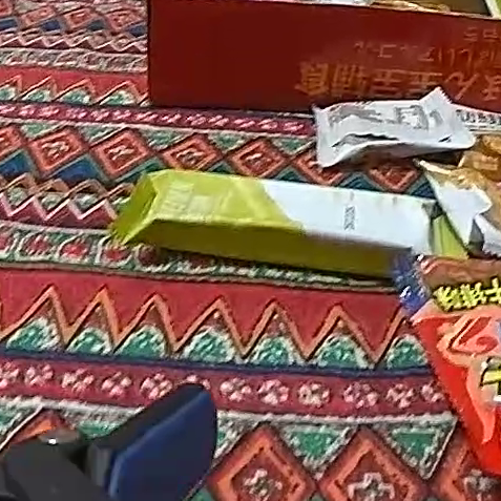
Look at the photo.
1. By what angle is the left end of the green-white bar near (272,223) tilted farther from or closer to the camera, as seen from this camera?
Farther by 5 degrees.
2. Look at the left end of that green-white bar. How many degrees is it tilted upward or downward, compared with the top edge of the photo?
Up by 9 degrees.
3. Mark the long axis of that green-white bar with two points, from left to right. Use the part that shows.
(113,198) and (432,246)
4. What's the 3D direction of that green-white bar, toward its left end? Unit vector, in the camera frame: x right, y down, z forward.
[-0.98, -0.15, 0.11]
